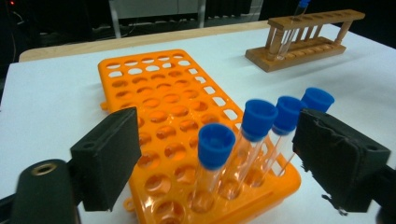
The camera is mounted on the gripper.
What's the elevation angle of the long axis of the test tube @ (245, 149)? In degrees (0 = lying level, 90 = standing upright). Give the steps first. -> Ends: upper (265, 101); lower (225, 198)
Axis, lower to upper (right, down, forward): [0.10, -0.75, -0.66]
Up: [0.08, -0.74, -0.67]
Result: 89°
